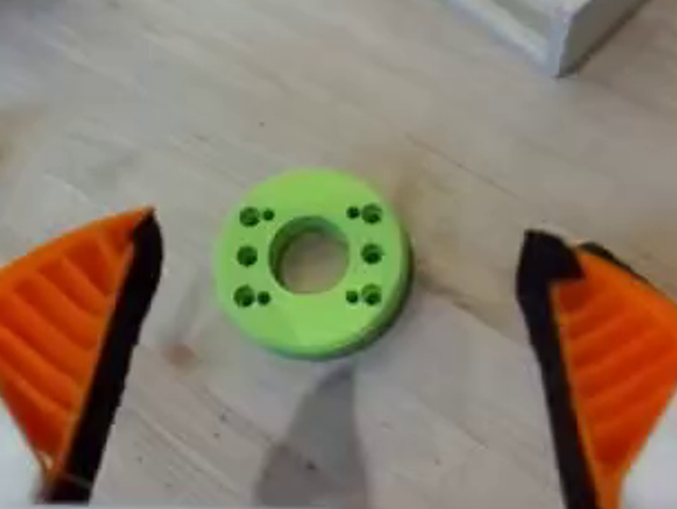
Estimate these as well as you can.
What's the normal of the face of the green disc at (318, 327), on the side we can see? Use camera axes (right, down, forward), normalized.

(-0.13, -0.33, -0.94)

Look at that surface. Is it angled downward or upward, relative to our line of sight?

Upward.

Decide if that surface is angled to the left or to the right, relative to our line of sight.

To the left.

